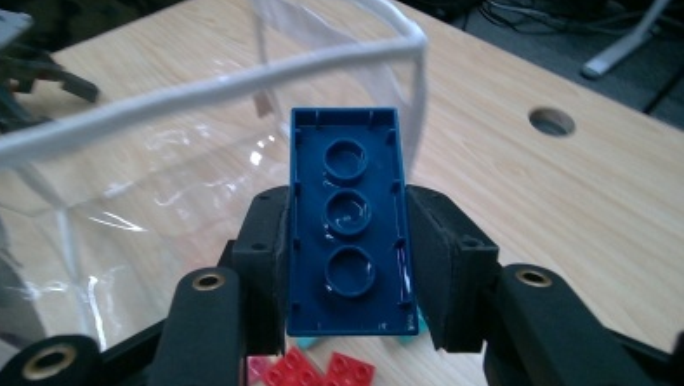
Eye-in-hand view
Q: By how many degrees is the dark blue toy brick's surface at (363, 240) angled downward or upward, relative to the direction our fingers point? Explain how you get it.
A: Normal (right, down, forward): (0.09, -0.43, -0.90)
Fingers: (-0.07, -0.32, 0.95)
Result: upward by 44°
